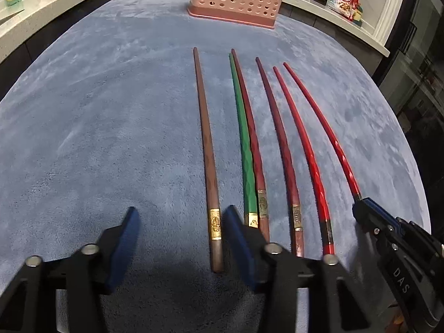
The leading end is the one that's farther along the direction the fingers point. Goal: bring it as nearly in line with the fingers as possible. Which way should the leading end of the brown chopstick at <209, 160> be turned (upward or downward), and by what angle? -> Turn it 42 degrees down
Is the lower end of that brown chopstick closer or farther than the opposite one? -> Closer
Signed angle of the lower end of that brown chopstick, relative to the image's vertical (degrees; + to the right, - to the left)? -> 6
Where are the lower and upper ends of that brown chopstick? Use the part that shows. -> <217, 273> and <194, 47>
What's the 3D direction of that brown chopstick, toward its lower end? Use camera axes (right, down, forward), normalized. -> [0.12, 0.87, -0.49]
